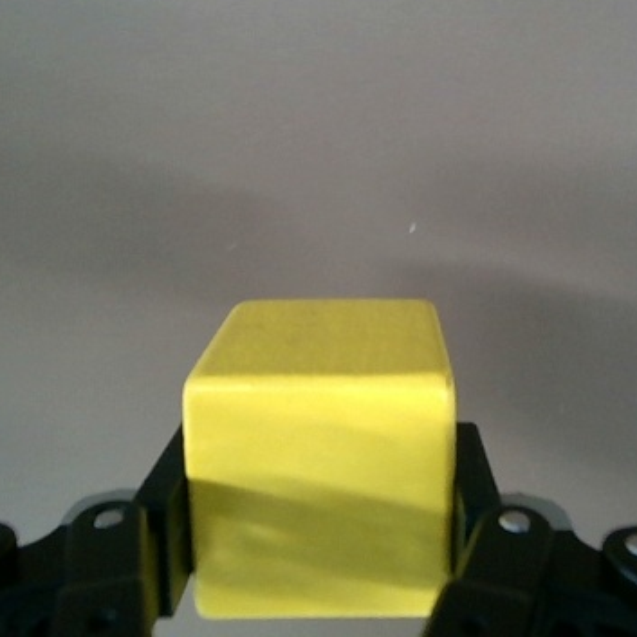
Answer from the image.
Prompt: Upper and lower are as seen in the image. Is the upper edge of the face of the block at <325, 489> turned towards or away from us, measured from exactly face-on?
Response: Towards us

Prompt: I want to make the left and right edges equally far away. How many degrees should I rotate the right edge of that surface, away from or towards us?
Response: Turn it away from us by 2 degrees

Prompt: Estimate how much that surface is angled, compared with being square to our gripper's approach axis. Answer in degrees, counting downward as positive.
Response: 1

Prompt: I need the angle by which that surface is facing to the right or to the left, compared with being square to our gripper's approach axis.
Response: To the right by 2 degrees

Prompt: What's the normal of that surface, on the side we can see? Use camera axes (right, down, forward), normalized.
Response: (-0.05, 0.28, -0.96)

